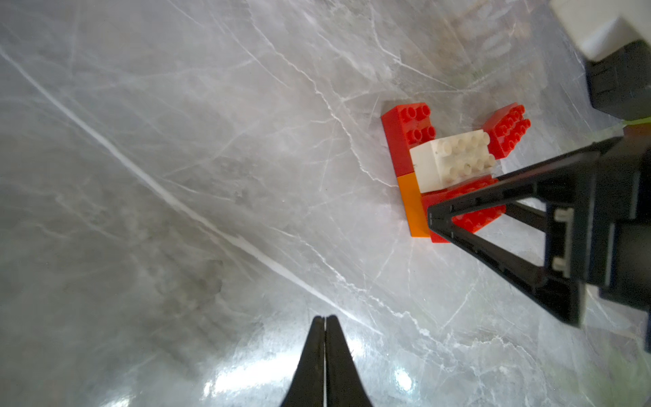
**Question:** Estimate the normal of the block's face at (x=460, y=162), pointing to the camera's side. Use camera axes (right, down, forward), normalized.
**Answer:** (0.38, -0.09, -0.92)

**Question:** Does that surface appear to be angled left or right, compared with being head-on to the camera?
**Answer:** Right

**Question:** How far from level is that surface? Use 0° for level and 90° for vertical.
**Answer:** 4°

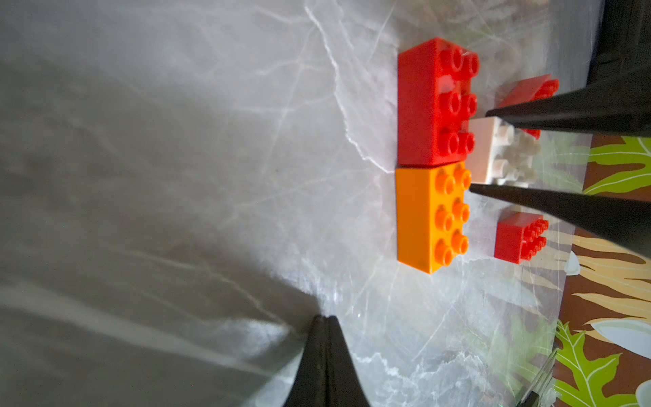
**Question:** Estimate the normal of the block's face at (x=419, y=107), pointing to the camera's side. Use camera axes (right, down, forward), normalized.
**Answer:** (-0.80, 0.16, -0.58)

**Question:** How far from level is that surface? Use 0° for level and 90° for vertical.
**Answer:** 89°

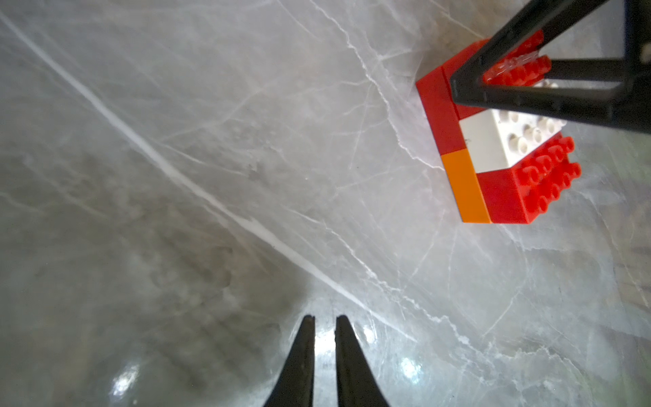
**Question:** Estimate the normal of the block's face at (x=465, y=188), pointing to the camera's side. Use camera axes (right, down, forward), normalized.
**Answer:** (-0.80, 0.41, -0.43)

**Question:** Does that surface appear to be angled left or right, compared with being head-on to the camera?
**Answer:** Left

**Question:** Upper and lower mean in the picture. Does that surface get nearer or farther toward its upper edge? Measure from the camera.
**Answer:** Nearer

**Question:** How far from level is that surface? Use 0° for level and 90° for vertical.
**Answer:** 87°

